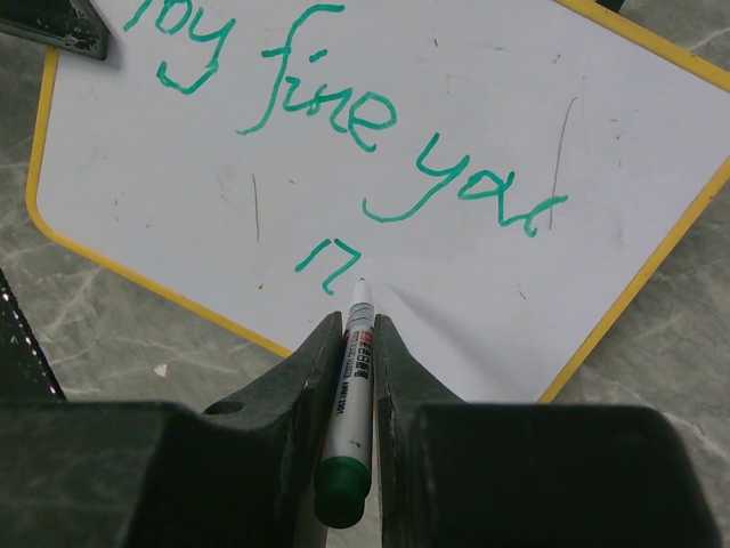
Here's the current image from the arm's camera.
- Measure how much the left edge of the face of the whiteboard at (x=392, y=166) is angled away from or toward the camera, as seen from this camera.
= 6 deg away from the camera.
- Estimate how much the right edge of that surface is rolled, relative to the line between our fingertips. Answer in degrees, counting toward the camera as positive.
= 8
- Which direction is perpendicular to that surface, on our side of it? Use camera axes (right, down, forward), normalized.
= [-0.17, 0.34, -0.93]
